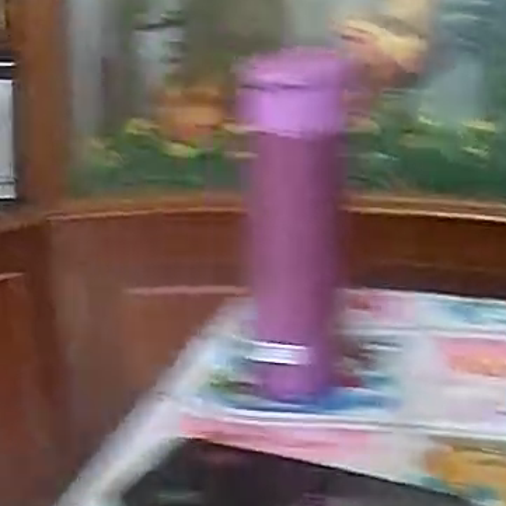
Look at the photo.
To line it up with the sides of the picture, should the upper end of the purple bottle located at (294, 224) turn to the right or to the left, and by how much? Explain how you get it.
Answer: Ends: upper (295, 48); lower (298, 401)
Result: 0 degrees
